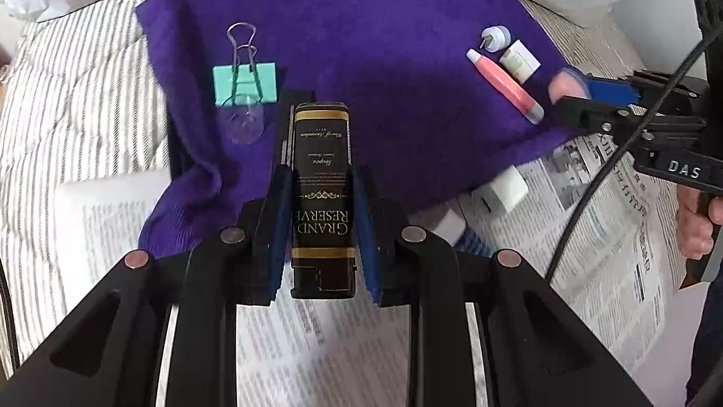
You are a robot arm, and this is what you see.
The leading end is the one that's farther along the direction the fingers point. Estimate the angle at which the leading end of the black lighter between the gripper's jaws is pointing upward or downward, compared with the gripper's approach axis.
45° upward
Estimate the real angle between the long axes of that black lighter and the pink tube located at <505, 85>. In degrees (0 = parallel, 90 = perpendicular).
43°
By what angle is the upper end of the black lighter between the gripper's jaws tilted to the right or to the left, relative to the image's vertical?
0°
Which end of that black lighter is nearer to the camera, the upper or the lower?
the lower end
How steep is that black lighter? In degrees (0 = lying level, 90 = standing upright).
2°
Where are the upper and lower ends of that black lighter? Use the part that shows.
<323, 103> and <323, 299>
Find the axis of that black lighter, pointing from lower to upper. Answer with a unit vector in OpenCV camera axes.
[-0.04, -0.98, 0.17]
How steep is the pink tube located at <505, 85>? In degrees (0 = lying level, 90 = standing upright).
2°
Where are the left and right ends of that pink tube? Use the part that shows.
<468, 51> and <541, 120>
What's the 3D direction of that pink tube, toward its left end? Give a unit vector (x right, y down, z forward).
[-0.70, -0.72, 0.01]
